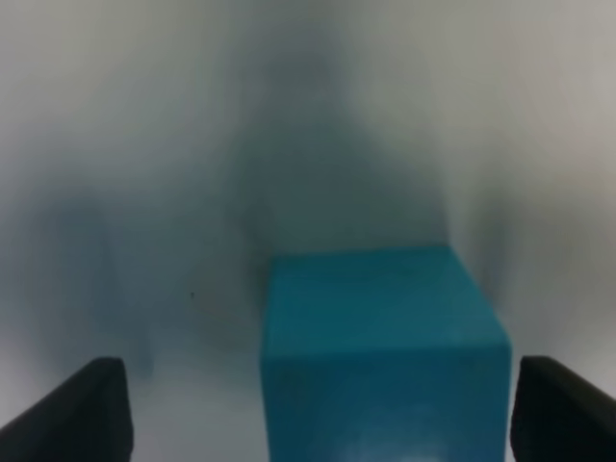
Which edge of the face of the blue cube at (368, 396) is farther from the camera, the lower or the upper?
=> The lower edge.
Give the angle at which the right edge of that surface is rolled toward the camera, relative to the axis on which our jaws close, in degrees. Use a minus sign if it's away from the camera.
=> -1
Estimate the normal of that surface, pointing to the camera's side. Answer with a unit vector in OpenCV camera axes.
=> x=0.02, y=0.26, z=-0.96
